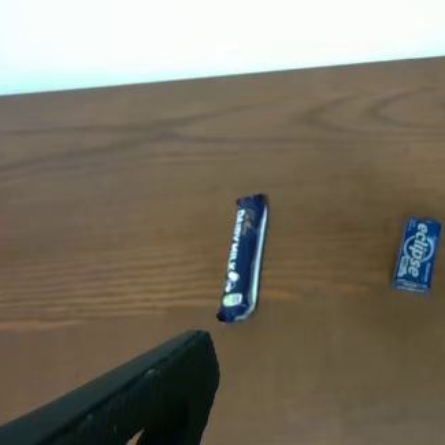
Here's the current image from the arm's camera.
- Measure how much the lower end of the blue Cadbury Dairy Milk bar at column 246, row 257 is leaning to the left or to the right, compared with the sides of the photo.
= left by 8 deg
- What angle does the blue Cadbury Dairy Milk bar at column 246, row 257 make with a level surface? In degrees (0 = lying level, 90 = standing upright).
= 0 deg
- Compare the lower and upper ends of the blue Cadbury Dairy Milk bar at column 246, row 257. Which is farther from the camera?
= upper
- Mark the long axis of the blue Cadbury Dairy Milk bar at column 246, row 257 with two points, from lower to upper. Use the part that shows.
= column 237, row 323 and column 254, row 193
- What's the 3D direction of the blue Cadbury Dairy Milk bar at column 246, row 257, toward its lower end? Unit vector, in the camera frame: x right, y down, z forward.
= (-0.13, 0.86, -0.49)
